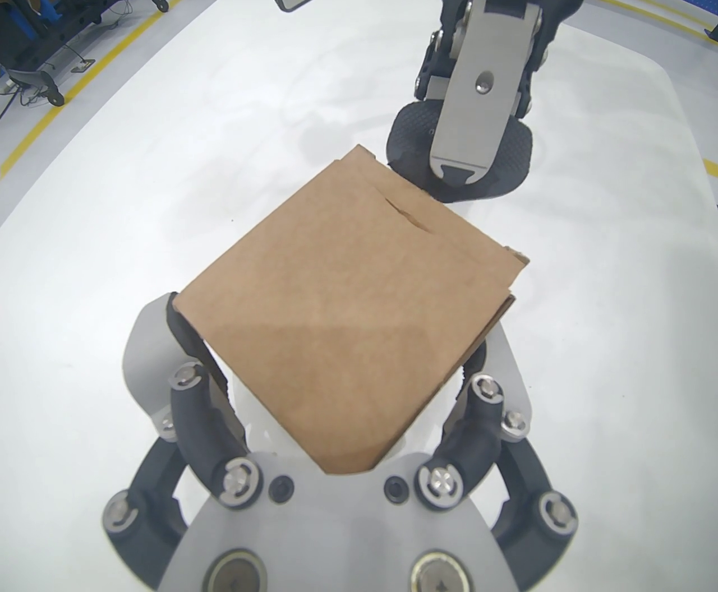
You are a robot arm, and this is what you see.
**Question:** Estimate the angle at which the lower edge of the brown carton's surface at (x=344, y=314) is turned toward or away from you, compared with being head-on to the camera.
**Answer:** 18° toward

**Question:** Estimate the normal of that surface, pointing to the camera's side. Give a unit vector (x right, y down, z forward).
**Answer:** (0.07, -0.37, -0.93)

